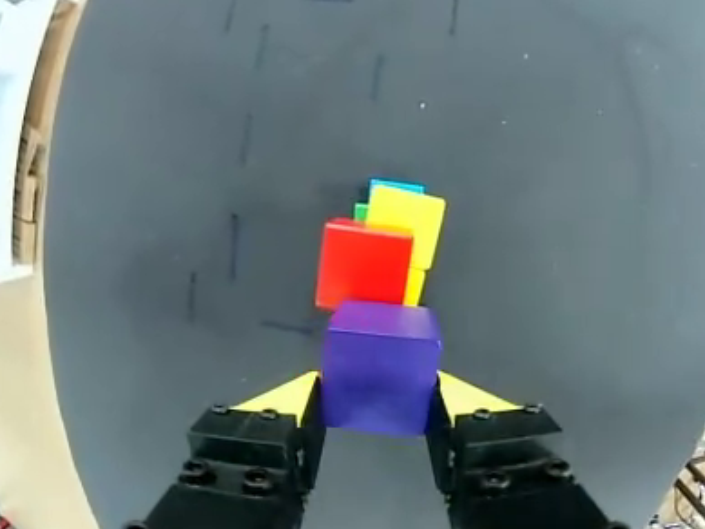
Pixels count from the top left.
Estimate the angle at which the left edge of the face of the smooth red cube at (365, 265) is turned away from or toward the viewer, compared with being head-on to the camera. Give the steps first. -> Normal (right, down, forward): x=-0.13, y=0.18, z=-0.97
Result: away by 6 degrees
